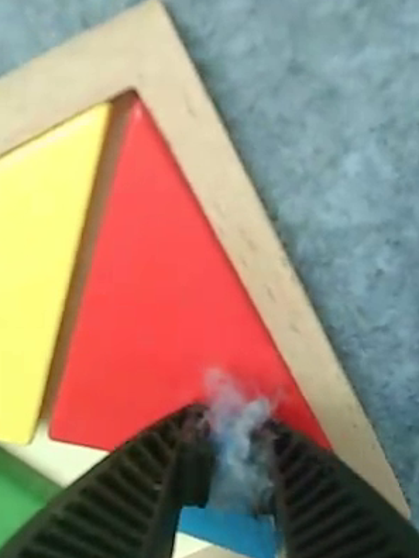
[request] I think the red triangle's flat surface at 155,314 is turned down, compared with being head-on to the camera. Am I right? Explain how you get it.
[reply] Normal (right, down, forward): (0.00, 0.44, -0.90)
Result: Yes
